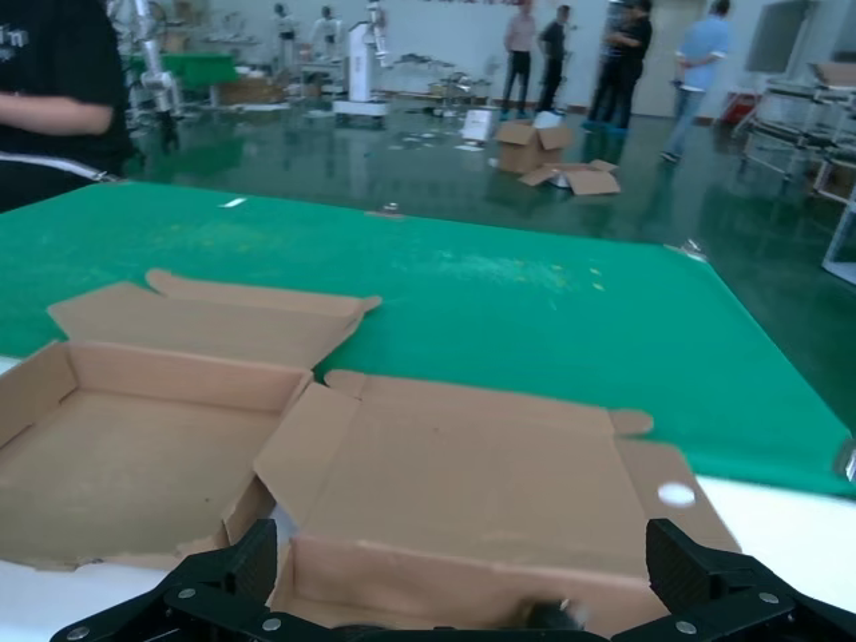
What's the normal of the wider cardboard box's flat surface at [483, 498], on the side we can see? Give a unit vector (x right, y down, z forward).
[0.09, -0.93, -0.36]

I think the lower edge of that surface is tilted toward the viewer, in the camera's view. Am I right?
Yes

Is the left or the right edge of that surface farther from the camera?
Right

